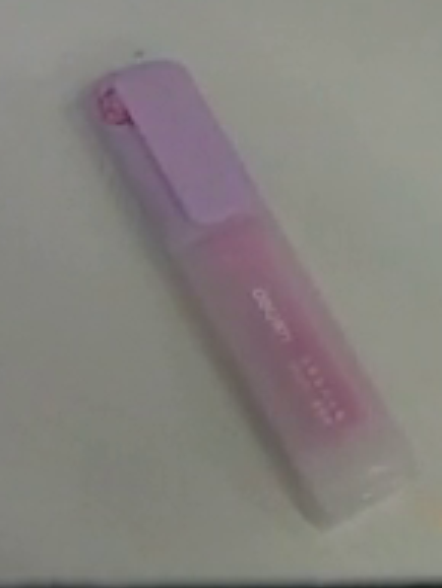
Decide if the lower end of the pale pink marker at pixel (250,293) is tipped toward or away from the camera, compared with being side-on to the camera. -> Toward the camera.
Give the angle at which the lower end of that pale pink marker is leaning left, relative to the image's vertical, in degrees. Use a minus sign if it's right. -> -31
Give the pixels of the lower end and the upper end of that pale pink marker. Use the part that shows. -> (376,501) and (118,72)
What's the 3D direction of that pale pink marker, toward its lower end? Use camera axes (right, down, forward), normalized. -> x=0.47, y=0.86, z=-0.17
